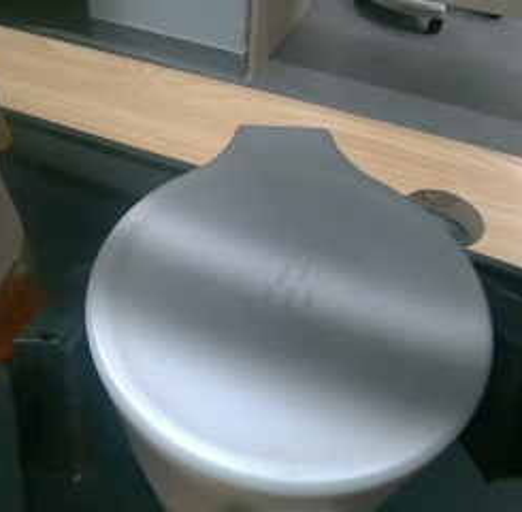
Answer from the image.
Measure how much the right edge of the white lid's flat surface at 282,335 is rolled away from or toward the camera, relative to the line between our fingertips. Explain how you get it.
Normal (right, down, forward): x=0.05, y=-0.64, z=-0.77
Line between the fingertips: x=1.00, y=0.01, z=0.08
Result: Toward by 1 degree.
